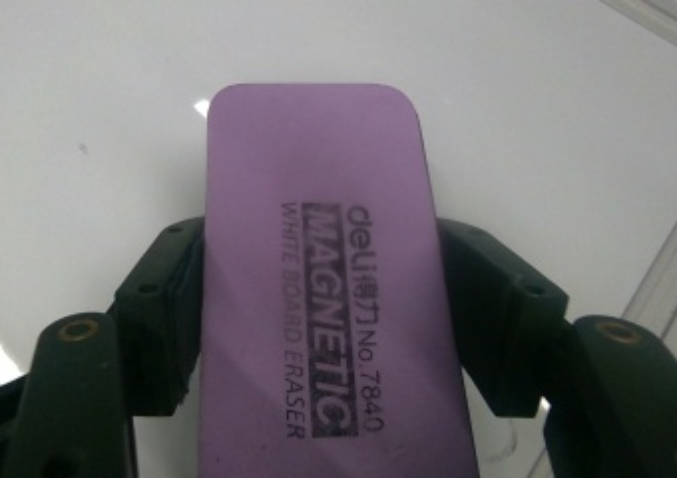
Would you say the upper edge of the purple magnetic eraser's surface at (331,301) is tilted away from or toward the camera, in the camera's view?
Away.
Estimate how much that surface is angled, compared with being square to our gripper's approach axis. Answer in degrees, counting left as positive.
-1
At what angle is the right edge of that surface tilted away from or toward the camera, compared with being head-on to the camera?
7° away.
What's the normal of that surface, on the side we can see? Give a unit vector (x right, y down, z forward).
[0.13, -0.30, -0.94]
